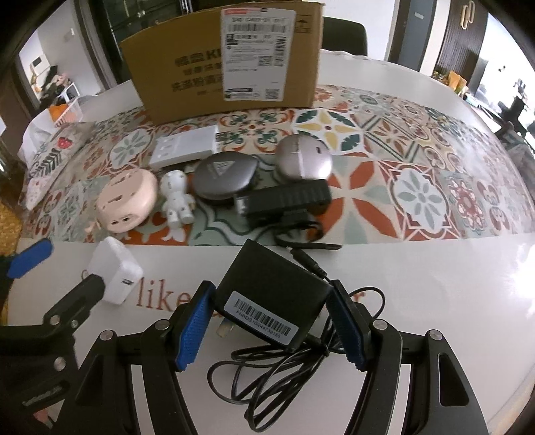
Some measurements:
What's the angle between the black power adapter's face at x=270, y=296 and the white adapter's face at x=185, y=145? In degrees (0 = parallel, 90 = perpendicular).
10°

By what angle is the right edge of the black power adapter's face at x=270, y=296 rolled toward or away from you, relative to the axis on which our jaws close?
5° toward

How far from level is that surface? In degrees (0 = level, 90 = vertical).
9°

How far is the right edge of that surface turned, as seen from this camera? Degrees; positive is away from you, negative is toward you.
-4

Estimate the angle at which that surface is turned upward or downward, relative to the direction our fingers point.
32° up

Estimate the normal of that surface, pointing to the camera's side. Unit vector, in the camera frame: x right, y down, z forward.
[-0.09, -0.35, -0.93]

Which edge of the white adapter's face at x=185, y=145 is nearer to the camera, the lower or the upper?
lower

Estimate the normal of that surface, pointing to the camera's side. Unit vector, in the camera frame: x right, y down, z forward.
[-0.07, -0.51, -0.86]

